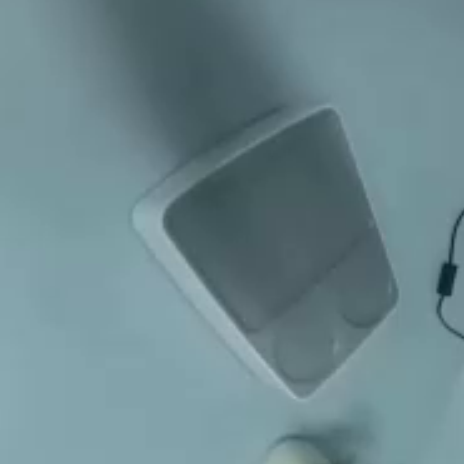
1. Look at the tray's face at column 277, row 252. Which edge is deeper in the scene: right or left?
right
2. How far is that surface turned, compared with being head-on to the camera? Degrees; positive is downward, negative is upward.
8
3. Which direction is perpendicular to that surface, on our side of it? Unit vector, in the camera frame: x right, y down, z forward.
x=0.42, y=0.07, z=-0.90
